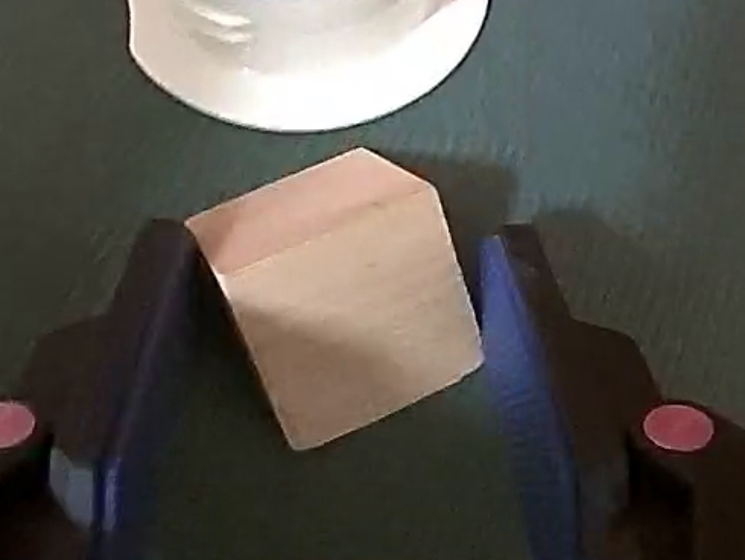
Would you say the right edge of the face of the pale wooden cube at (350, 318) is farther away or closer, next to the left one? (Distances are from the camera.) Farther away.
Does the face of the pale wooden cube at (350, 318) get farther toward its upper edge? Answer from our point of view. No.
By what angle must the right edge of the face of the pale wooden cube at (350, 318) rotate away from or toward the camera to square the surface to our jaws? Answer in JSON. {"turn": "toward", "degrees": 18}
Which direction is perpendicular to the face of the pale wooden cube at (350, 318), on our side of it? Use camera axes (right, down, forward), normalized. (0.35, 0.33, -0.88)
